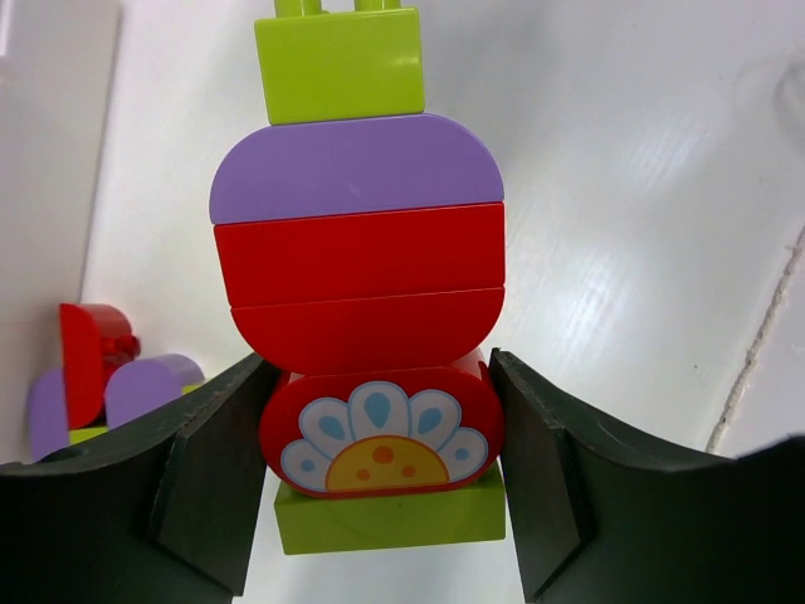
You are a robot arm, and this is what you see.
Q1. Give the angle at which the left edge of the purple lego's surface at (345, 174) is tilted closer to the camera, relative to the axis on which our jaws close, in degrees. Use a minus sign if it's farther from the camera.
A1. 2

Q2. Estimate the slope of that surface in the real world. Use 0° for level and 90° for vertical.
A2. 14 deg.

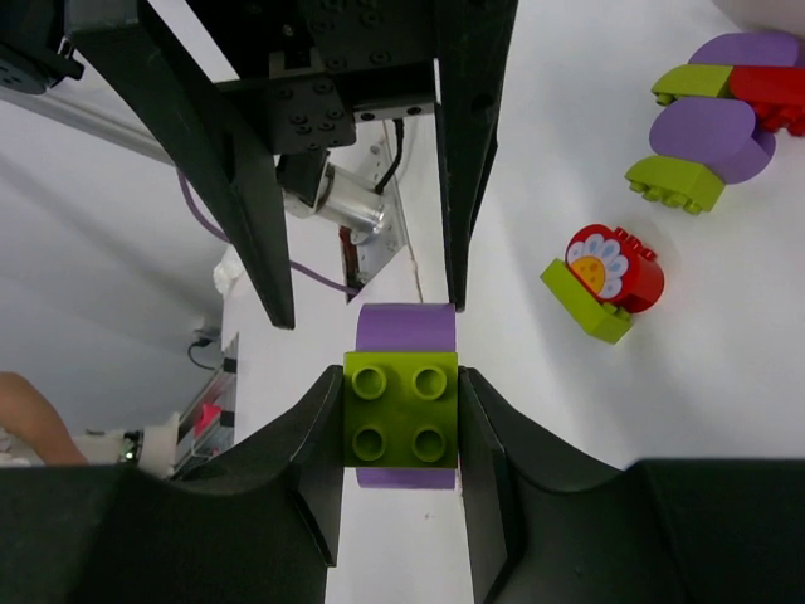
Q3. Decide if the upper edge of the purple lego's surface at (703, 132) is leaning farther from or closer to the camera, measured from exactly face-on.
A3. Farther.

